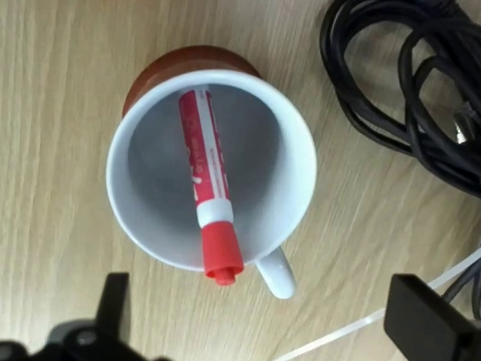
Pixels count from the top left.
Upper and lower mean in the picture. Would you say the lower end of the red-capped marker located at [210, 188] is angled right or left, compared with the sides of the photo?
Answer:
Right.
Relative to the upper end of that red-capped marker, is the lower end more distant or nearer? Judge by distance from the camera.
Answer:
Nearer.
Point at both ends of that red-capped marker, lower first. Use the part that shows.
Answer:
[226, 285] and [194, 89]
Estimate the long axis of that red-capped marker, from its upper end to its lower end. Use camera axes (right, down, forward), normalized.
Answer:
(0.17, 0.86, -0.48)
